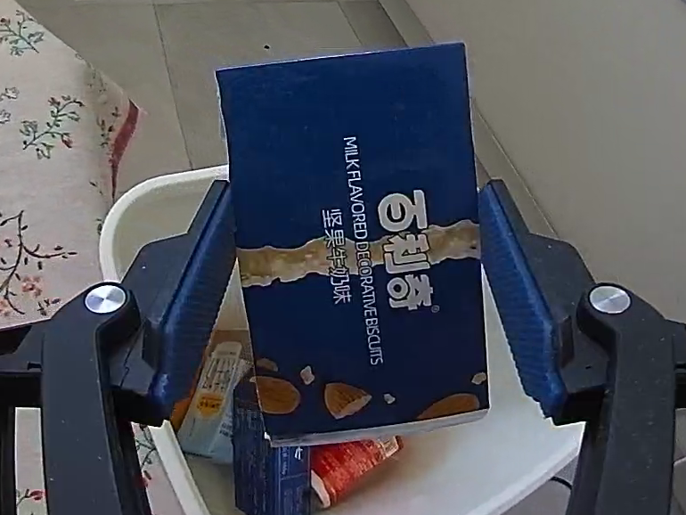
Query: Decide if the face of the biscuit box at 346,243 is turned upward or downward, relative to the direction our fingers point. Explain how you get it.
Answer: Normal (right, down, forward): [0.01, 0.21, -0.98]
Fingers: [0.02, -0.59, 0.81]
Result: upward
